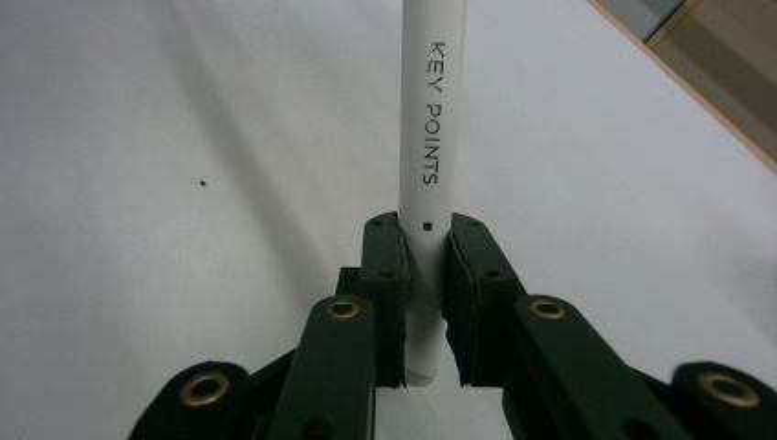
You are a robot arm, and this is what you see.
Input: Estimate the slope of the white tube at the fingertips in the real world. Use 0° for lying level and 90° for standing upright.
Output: 55 degrees.
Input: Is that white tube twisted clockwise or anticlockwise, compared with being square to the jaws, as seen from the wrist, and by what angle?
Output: 3 degrees anticlockwise.
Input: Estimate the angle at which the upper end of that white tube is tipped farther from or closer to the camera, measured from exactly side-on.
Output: 28 degrees closer to the camera.
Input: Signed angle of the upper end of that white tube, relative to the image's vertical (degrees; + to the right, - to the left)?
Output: 0
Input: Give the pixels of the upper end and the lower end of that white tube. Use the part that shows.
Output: (428, 0) and (425, 385)
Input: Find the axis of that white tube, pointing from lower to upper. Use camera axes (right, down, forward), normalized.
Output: x=-0.04, y=-0.90, z=-0.43
